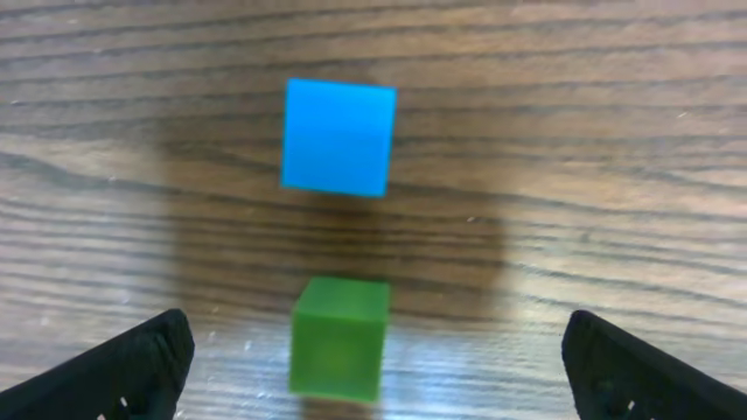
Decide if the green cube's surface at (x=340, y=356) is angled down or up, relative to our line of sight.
Down

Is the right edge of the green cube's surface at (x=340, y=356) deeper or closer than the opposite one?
Closer

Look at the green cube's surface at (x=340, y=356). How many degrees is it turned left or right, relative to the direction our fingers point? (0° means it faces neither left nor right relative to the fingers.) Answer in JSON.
{"direction": "left", "degrees": 5}

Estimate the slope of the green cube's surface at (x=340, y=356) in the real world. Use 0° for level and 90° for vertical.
4 degrees

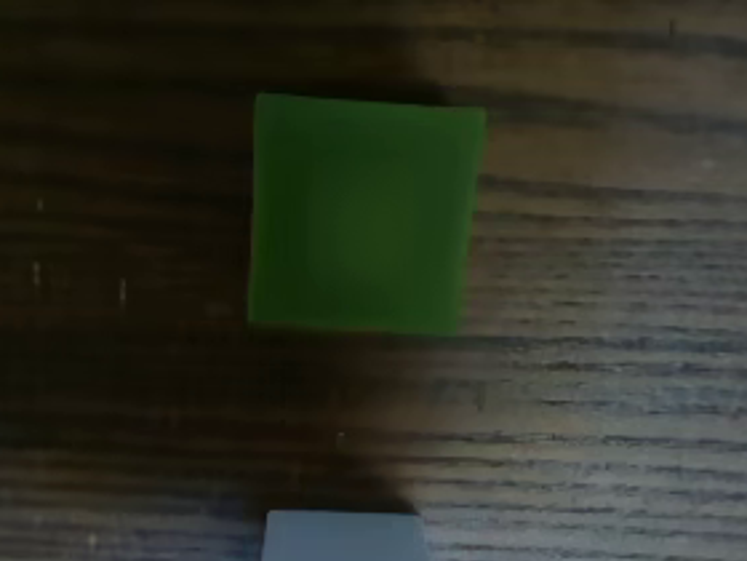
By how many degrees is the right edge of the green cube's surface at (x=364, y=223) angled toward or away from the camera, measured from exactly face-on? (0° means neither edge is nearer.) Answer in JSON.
{"direction": "away", "degrees": 2}

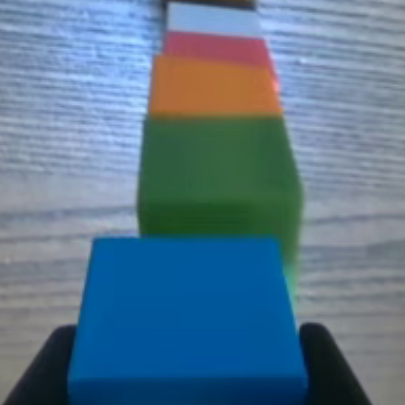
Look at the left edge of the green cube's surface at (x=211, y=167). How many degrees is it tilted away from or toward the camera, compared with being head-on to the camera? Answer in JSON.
{"direction": "toward", "degrees": 2}

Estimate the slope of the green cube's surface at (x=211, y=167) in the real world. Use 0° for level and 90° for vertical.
82 degrees

